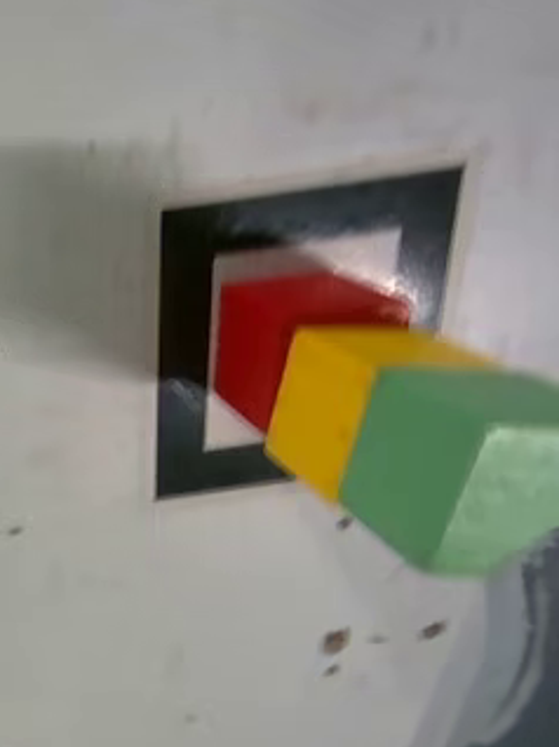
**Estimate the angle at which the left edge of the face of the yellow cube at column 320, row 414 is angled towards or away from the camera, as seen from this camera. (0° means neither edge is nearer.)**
58 degrees away

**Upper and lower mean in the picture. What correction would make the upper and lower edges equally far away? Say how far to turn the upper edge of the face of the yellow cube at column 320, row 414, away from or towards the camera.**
Turn it 5 degrees away from the camera

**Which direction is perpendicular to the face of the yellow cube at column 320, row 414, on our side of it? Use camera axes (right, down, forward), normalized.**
[-0.86, 0.04, -0.50]

